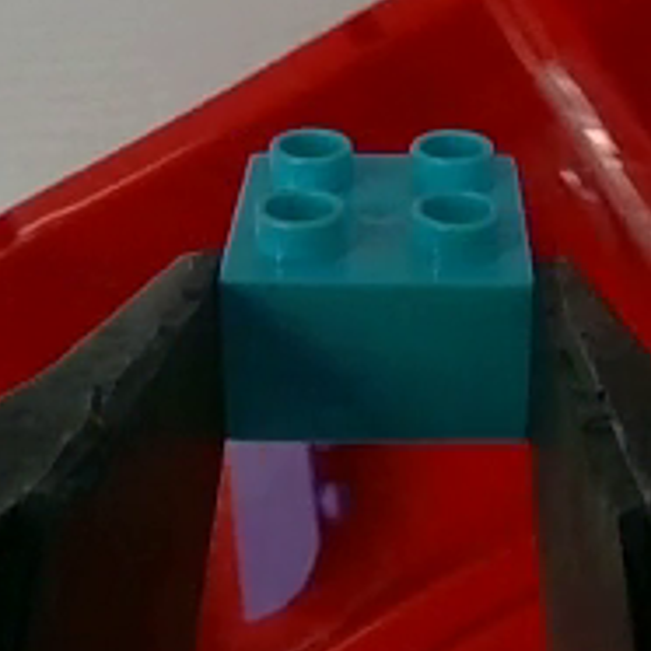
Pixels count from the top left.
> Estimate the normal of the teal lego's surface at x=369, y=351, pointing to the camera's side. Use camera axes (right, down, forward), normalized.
(-0.05, 0.50, -0.86)
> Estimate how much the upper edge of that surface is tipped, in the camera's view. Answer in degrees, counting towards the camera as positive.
31
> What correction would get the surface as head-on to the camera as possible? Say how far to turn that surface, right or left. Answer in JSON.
{"turn": "right", "degrees": 1}
